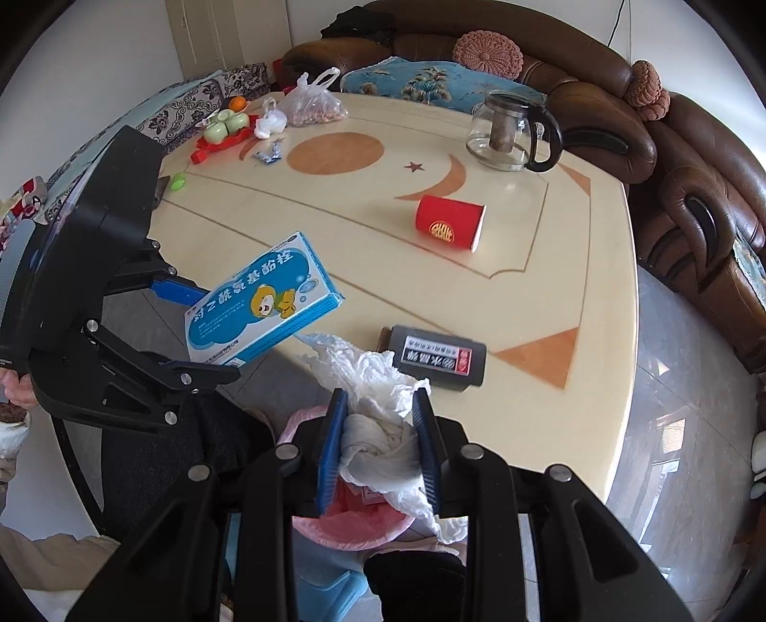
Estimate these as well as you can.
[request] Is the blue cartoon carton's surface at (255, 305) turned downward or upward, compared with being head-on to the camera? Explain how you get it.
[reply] Normal (right, down, forward): [-0.15, -0.39, -0.91]
Result: upward
